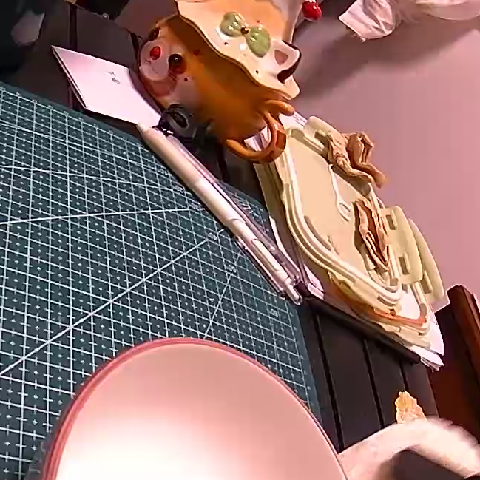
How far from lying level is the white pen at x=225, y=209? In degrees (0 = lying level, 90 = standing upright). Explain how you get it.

Ends: lower x=302, y=301; upper x=141, y=122
Axis, upper to lower (right, down, forward): [0.66, 0.75, 0.03]
Up: [0.68, -0.58, -0.46]
Result: 0 degrees.

